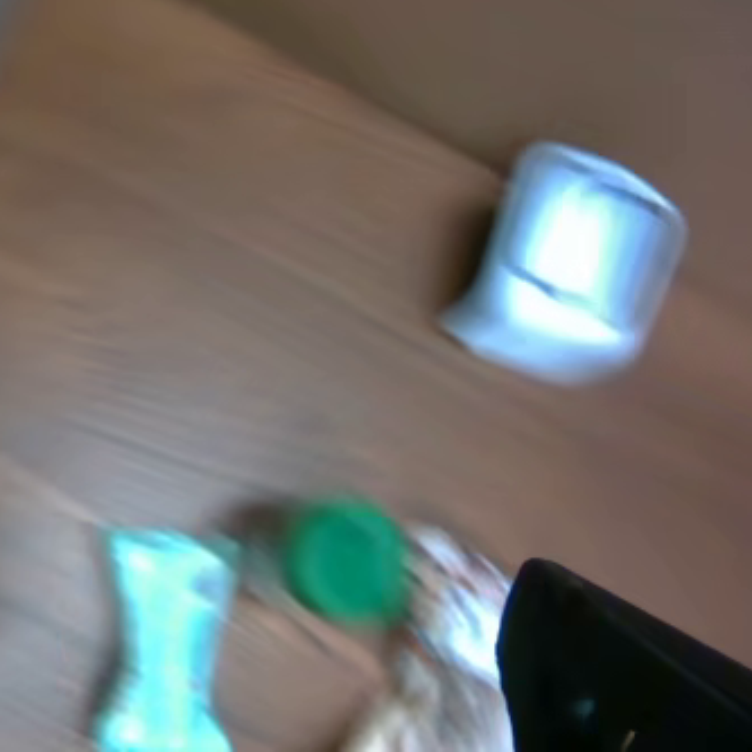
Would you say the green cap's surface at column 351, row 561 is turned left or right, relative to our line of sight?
Right
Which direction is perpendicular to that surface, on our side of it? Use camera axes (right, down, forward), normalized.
[0.53, -0.17, -0.83]
